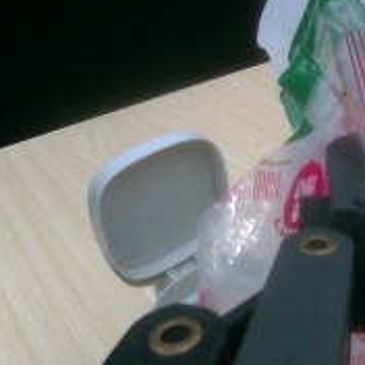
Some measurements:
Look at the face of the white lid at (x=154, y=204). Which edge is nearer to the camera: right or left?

left

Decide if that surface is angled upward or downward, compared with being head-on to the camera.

down

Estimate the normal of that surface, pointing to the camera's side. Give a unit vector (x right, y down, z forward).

x=0.57, y=0.47, z=-0.67

